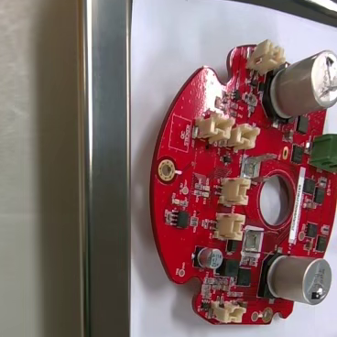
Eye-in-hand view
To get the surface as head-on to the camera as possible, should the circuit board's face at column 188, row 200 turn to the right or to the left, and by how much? Turn it to the left by 37°.
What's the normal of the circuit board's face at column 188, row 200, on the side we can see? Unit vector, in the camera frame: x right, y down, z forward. [0.55, -0.12, -0.82]
